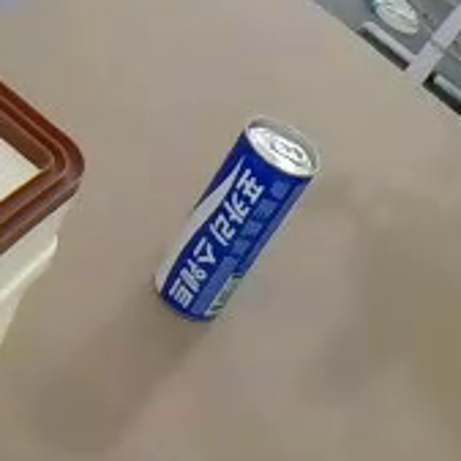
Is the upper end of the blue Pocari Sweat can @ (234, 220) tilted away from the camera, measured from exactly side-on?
no
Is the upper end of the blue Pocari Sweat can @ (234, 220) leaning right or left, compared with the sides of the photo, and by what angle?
right by 32°
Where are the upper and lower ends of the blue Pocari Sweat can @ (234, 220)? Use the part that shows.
(293, 130) and (178, 312)
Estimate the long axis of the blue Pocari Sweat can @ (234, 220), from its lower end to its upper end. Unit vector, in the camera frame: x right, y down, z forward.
(0.47, -0.73, -0.50)
